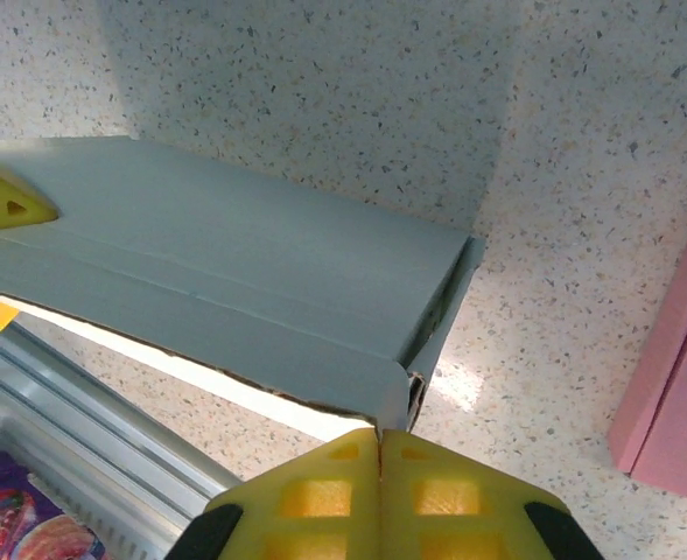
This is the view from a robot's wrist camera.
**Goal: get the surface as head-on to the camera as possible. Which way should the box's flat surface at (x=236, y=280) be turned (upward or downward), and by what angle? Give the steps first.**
Normal (right, down, forward): (0.15, -0.88, -0.45)
Result: Turn it 61 degrees down.

